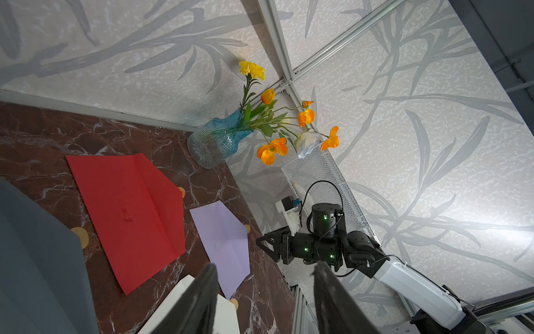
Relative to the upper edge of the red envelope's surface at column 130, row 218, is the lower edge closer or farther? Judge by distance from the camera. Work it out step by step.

Normal (right, down, forward): (0.84, -0.48, -0.25)
Result: closer

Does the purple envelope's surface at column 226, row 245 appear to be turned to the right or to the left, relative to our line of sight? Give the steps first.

Normal (right, down, forward): (0.84, -0.48, -0.25)
Result: right

